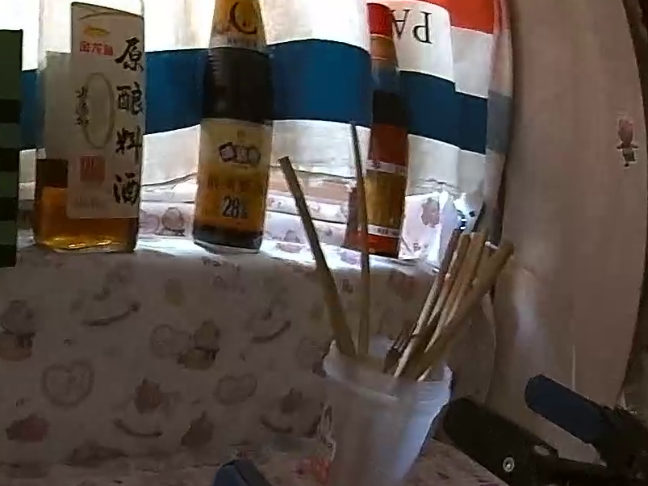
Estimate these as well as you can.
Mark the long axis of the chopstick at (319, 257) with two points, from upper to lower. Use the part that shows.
(282, 157) and (347, 359)

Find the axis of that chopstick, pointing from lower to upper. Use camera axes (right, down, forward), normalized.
(-0.32, -0.93, -0.16)

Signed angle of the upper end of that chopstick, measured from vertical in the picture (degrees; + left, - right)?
18

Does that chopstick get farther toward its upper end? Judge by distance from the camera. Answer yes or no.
No.

